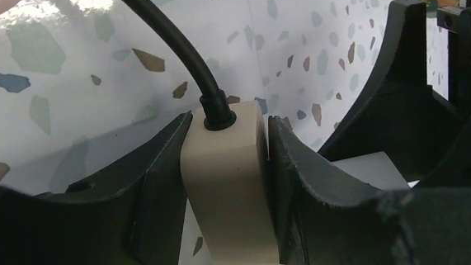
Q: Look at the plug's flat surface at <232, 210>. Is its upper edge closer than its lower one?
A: yep
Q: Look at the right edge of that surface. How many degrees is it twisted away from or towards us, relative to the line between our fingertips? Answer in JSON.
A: {"direction": "none", "degrees": 0}
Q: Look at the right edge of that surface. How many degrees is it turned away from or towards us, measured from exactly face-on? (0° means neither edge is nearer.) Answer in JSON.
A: {"direction": "towards", "degrees": 2}
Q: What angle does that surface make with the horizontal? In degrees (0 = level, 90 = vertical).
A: 47°
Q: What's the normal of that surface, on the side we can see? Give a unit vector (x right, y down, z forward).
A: [-0.03, 0.47, -0.88]
